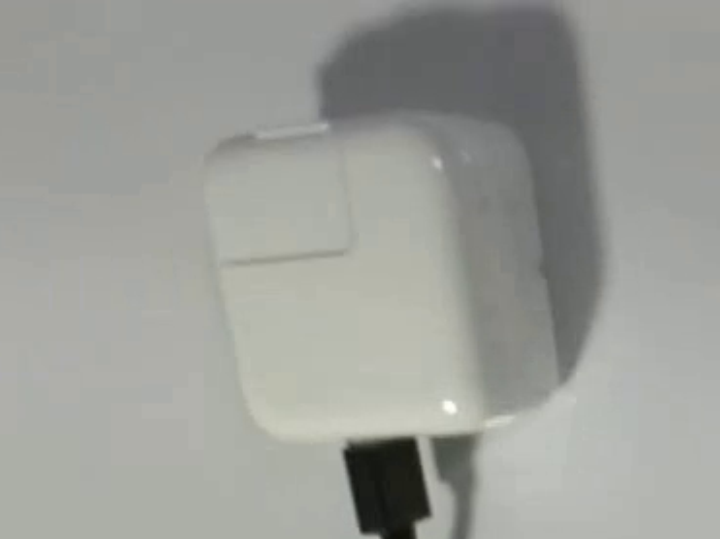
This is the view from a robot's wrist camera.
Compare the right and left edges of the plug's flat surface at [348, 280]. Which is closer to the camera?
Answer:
the right edge
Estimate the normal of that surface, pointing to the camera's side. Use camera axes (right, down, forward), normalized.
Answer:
(-0.57, 0.09, -0.82)
